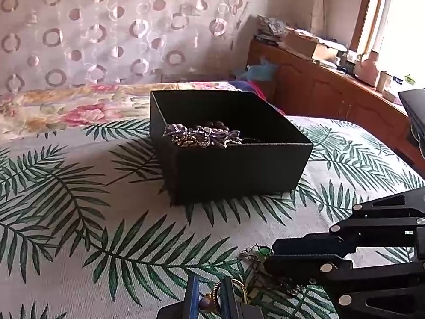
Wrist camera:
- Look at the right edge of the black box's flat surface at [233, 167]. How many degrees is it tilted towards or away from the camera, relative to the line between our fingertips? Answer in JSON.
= {"direction": "away", "degrees": 19}
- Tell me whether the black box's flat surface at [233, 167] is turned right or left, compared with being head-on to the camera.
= right
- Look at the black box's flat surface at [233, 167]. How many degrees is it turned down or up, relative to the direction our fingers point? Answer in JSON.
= {"direction": "down", "degrees": 34}
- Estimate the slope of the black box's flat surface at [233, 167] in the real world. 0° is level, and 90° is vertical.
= 88°
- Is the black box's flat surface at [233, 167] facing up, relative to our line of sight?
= no
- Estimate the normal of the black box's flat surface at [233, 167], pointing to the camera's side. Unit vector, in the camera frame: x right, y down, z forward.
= [0.33, 0.57, -0.75]
